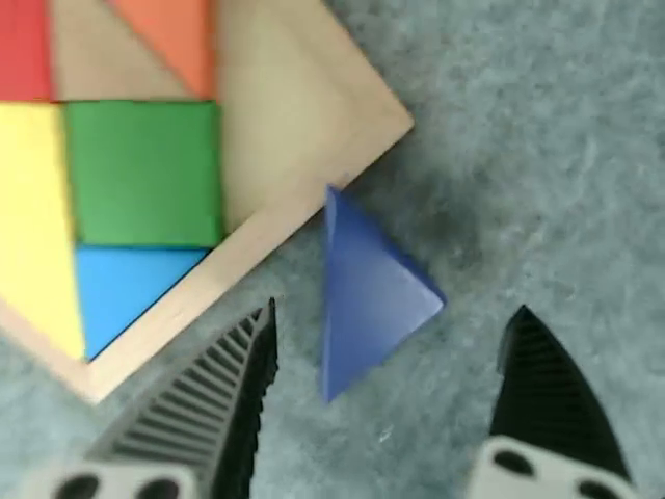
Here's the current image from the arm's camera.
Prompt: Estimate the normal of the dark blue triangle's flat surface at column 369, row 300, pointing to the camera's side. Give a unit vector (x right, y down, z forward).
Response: (-0.05, 0.32, -0.95)

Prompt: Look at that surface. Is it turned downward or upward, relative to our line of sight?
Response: downward

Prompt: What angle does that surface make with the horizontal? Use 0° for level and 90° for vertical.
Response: 2 degrees

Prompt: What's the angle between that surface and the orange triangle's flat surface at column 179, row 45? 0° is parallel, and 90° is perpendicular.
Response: 6 degrees

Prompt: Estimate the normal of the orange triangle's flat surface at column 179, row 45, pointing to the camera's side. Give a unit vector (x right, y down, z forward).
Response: (-0.05, 0.42, -0.91)

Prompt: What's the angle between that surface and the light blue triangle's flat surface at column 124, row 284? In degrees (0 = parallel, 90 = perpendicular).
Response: 5 degrees

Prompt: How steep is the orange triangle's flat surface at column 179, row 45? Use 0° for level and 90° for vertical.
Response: 5 degrees

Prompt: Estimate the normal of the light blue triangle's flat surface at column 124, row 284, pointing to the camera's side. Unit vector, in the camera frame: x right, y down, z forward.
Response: (0.00, 0.35, -0.94)

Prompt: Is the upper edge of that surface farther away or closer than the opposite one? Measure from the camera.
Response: closer

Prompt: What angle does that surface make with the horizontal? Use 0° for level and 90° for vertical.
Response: 2 degrees

